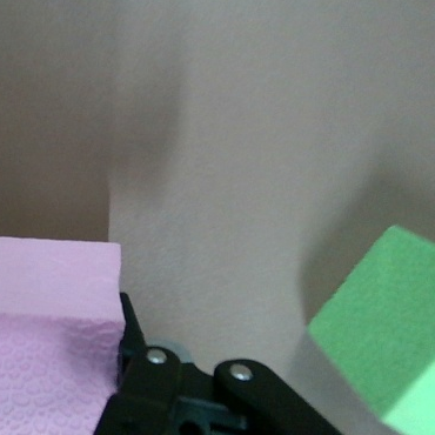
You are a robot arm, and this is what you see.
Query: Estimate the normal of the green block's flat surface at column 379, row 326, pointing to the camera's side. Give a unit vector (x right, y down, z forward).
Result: x=-0.79, y=-0.52, z=-0.33
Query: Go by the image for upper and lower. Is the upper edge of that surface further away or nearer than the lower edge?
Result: Further away
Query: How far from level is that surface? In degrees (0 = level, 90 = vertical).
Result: 89 deg
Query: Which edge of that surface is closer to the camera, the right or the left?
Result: Right
